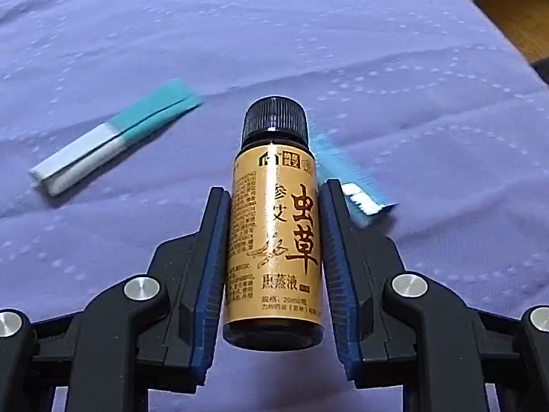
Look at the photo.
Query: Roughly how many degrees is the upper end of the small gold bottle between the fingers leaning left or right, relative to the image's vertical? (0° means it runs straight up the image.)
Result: 0 deg.
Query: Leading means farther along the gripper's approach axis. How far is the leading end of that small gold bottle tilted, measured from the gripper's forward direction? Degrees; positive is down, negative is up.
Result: -29
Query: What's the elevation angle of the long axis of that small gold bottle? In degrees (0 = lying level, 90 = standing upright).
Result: 1 deg.
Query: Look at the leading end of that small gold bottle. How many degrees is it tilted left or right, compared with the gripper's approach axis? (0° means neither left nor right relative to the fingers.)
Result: 0 deg.
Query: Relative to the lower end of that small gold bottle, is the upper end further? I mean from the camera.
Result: Yes.
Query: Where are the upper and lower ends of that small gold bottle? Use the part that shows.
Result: [272, 97] and [272, 350]
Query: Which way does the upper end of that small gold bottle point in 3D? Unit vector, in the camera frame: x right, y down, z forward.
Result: (-0.01, -0.86, 0.52)
